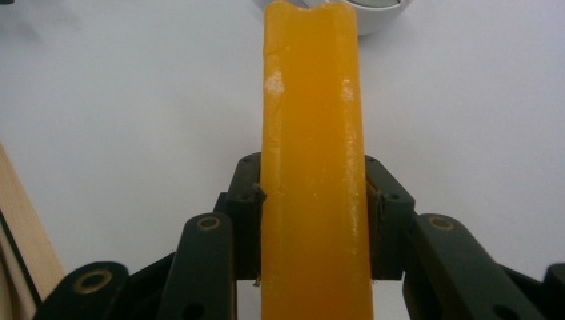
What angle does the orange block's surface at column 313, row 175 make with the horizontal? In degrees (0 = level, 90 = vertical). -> 5°
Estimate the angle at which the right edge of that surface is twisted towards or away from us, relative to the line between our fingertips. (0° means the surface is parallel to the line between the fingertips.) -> 3° towards us
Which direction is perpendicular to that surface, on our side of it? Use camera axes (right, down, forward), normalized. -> x=-0.05, y=-0.18, z=-0.98
